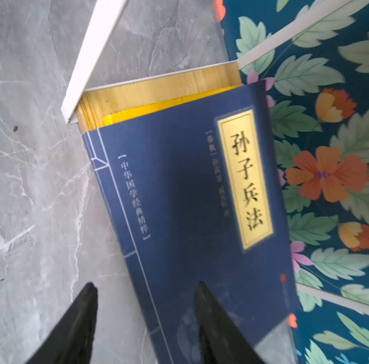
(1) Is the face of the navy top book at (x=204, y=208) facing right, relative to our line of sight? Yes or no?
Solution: yes
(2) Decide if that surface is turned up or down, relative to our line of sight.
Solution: down
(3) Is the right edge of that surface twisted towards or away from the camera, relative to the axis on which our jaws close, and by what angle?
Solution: away from the camera by 21°
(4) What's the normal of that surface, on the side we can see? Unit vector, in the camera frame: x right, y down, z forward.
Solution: [0.55, 0.07, -0.83]
